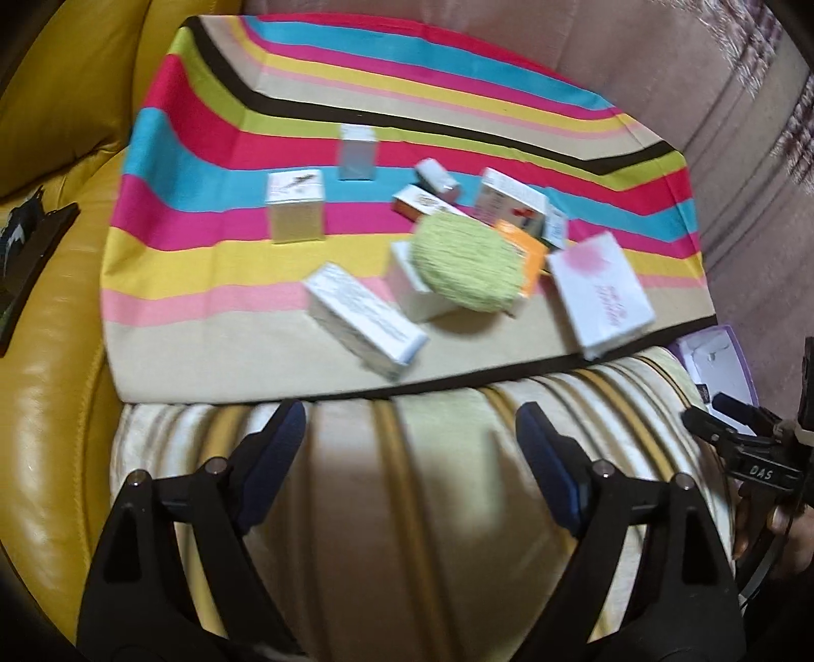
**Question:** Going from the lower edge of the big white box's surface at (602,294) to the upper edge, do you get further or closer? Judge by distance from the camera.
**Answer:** Further

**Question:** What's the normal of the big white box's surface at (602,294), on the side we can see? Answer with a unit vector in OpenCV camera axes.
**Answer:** x=-0.49, y=-0.33, z=-0.80

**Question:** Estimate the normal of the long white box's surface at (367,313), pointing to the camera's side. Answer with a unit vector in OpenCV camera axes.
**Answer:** x=0.20, y=-0.47, z=-0.86

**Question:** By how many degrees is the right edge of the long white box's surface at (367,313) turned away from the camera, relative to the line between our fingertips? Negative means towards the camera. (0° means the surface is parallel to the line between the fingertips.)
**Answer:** 11

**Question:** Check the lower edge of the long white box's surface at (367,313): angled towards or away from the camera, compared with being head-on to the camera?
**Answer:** Towards

